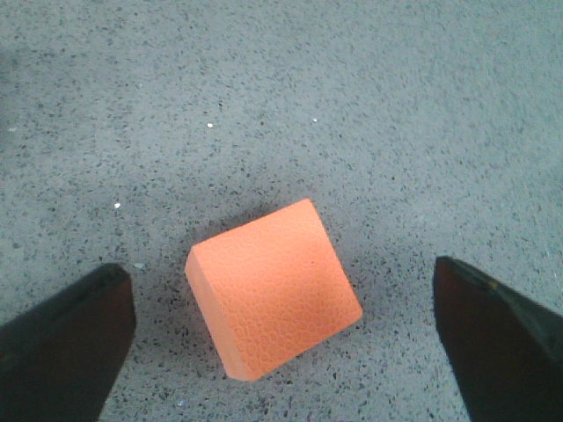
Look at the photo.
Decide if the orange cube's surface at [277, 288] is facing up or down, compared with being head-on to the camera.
up
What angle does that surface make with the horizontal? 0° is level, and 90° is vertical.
1°
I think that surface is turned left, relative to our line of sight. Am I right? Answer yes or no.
no
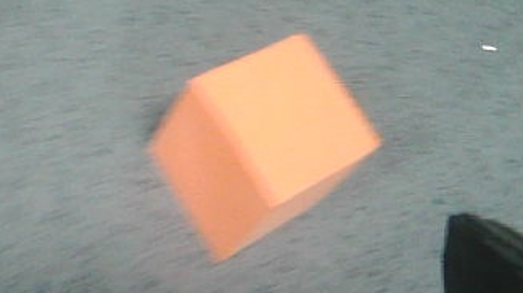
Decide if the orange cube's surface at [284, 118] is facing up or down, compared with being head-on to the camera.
up
